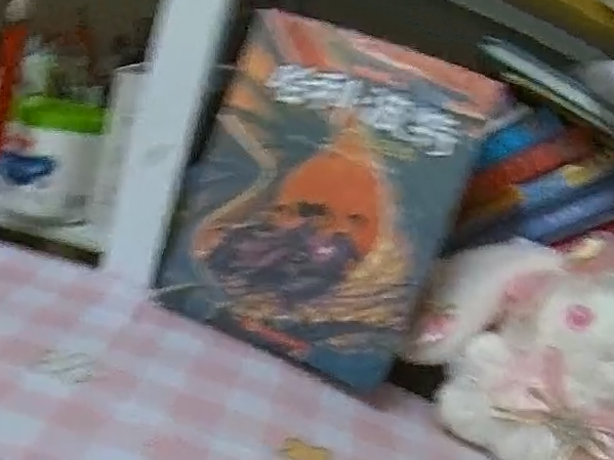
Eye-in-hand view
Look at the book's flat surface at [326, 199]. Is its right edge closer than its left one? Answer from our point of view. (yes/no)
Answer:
yes
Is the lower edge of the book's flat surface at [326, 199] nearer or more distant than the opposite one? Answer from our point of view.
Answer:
nearer
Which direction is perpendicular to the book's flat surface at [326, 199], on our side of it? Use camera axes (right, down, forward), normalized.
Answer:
(-0.22, -0.13, -0.97)
